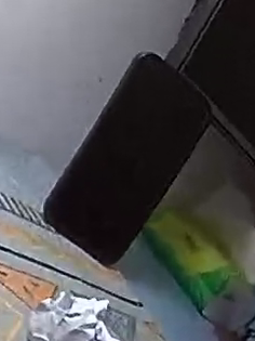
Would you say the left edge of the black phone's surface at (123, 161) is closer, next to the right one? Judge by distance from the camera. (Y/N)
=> Y
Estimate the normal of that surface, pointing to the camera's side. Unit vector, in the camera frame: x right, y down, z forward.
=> (0.31, 0.23, -0.92)
